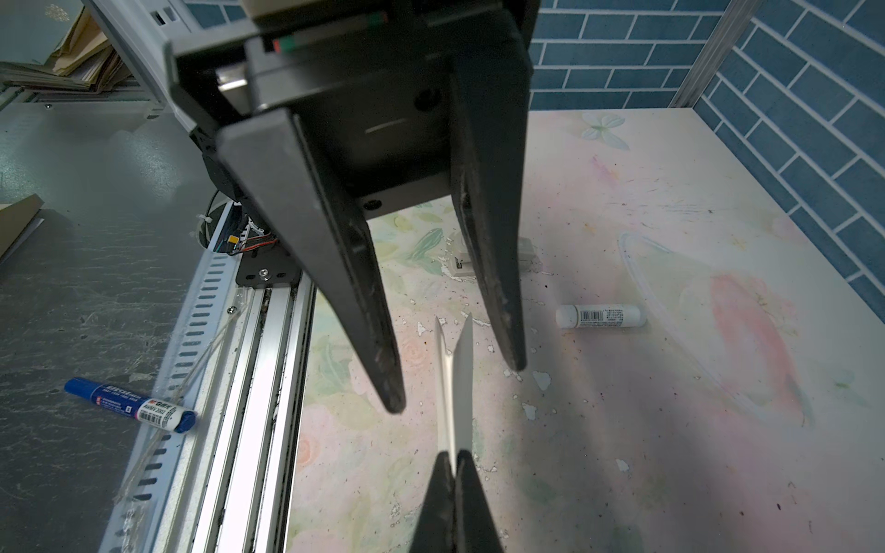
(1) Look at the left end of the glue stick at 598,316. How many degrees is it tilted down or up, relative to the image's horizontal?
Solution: 1 degree down.
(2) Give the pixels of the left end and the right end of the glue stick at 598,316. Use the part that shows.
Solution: 555,317 and 645,315
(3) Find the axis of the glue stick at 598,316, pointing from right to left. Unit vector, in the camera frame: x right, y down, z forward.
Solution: [-1.00, 0.01, -0.03]
